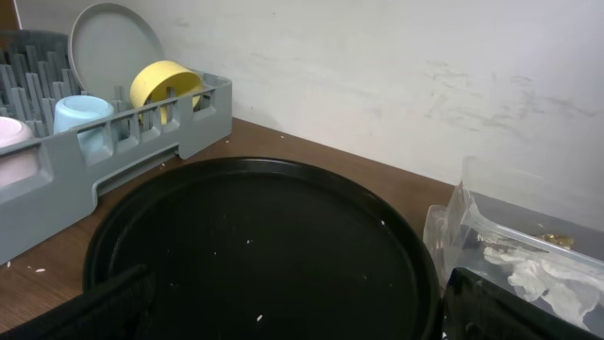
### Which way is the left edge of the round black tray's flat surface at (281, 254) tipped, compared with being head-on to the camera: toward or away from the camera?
Toward the camera.

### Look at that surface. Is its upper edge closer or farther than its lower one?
Farther.

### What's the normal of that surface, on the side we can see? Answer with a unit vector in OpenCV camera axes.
[0.17, -0.87, -0.47]

